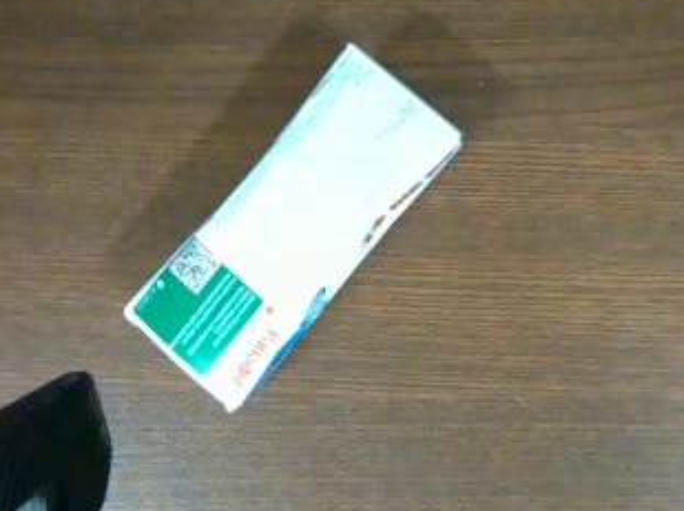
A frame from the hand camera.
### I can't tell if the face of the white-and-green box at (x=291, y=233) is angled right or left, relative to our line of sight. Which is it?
left

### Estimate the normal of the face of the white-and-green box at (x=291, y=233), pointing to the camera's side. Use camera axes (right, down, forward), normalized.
[-0.17, -0.02, -0.99]

